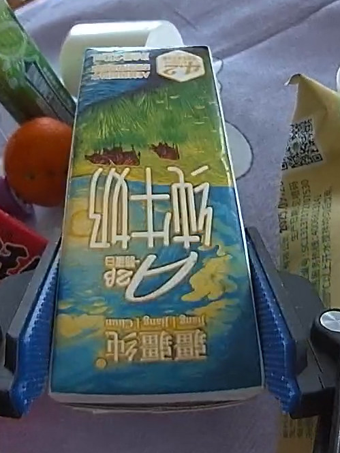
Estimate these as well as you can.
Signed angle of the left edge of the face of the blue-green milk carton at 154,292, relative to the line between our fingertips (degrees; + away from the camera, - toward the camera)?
2
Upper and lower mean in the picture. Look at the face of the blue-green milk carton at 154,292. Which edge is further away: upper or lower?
Upper.
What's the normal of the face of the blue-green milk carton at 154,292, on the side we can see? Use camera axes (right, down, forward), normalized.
(0.02, -0.43, -0.90)
